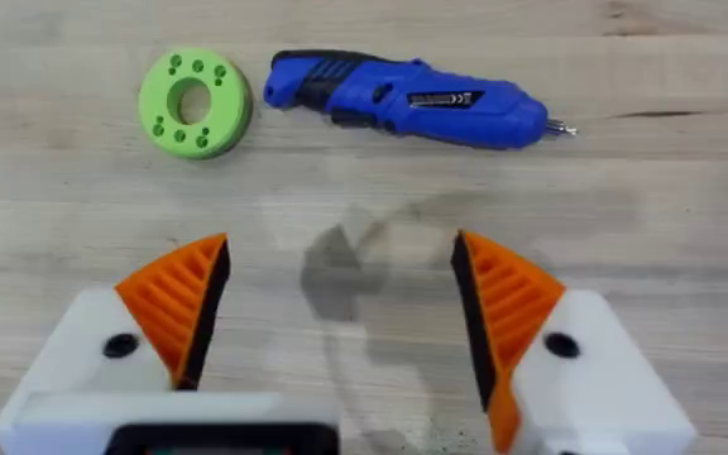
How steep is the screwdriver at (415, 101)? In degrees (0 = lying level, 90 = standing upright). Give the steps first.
Ends: left (266, 72); right (576, 133)
Axis, right to left (right, down, forward): [-0.97, -0.24, 0.10]
Up: [-0.07, 0.01, -1.00]
Result: 2°.
